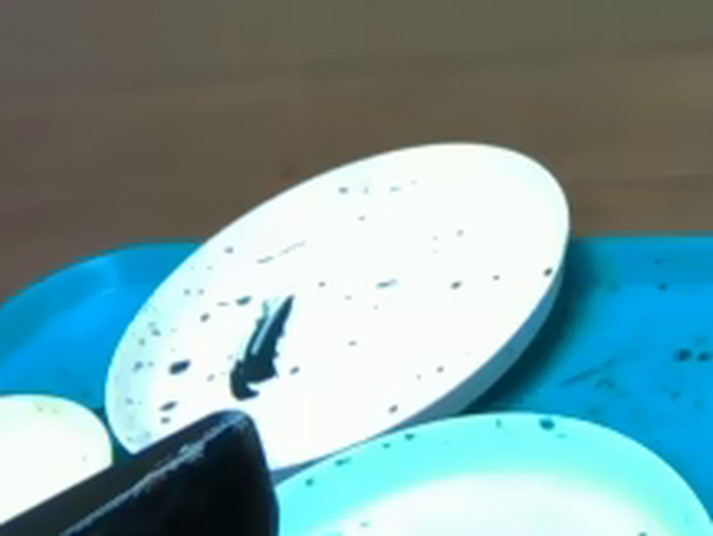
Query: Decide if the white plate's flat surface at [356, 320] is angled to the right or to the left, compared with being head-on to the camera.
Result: To the left.
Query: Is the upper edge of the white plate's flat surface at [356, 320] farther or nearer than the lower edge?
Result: Farther.
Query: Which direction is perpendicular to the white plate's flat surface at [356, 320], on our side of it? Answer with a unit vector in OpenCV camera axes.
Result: x=-0.41, y=-0.73, z=-0.55
